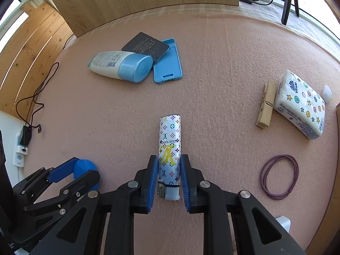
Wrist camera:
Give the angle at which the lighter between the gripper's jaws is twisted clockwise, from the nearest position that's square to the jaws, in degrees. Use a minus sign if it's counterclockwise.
1
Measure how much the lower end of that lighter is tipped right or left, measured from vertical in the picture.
1° left
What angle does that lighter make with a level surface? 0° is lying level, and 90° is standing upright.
0°
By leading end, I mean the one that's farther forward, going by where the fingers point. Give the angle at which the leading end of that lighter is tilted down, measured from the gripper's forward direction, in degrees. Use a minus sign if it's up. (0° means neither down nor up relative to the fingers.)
-58
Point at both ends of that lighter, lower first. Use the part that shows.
<168, 200> and <170, 114>
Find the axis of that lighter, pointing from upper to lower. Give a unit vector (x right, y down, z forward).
x=-0.01, y=0.96, z=-0.27
